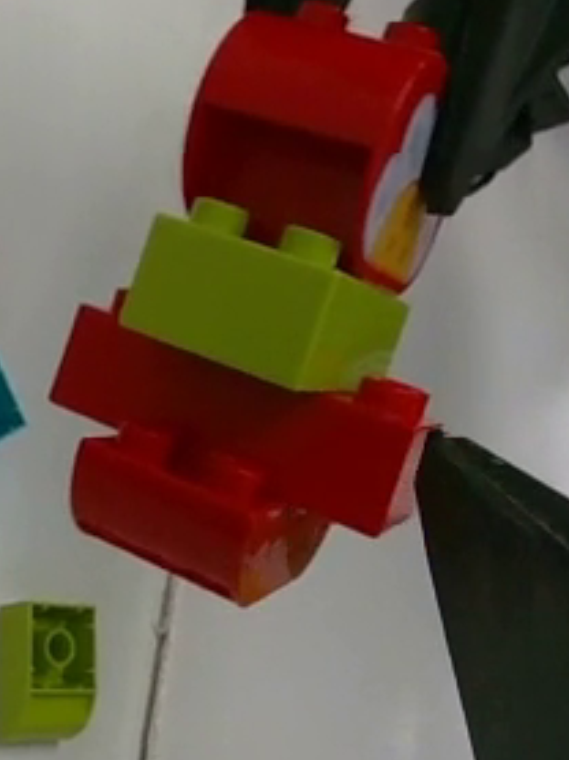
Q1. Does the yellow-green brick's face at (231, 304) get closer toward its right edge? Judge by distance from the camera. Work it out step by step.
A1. Normal (right, down, forward): (-0.26, 0.01, -0.97)
Result: Yes

